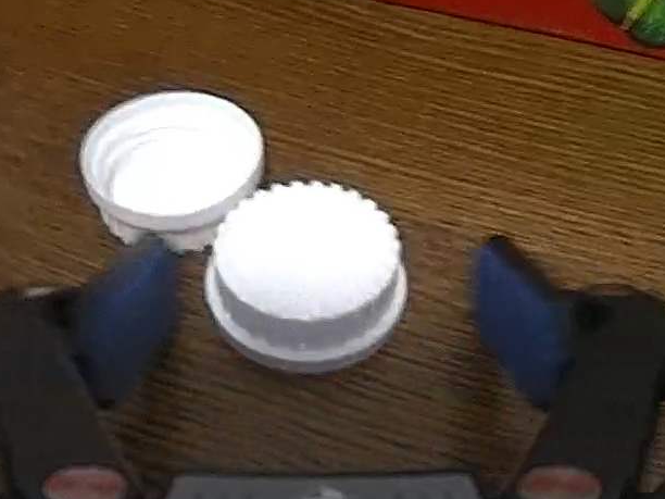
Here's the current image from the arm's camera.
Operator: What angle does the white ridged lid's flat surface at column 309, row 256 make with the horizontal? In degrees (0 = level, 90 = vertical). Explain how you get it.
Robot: Normal (right, down, forward): [0.01, -0.60, -0.80]
Up: [0.03, -0.65, -0.76]
Result: 4 degrees.
